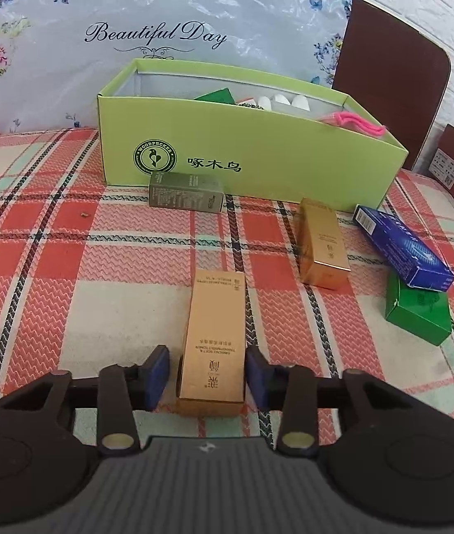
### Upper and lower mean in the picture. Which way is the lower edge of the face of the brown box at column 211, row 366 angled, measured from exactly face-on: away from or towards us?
Towards

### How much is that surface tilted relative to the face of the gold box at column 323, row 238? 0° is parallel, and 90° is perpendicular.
5°

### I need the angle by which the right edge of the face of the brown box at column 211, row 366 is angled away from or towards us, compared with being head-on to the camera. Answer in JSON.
{"direction": "away", "degrees": 5}

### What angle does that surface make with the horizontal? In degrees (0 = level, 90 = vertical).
4°

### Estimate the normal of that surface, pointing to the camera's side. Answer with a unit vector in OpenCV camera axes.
x=0.12, y=-0.66, z=-0.74

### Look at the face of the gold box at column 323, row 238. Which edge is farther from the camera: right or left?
Right

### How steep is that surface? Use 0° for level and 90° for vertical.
1°

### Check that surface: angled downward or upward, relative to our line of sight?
Up

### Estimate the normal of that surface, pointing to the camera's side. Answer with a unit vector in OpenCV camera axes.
x=0.20, y=-0.65, z=-0.73

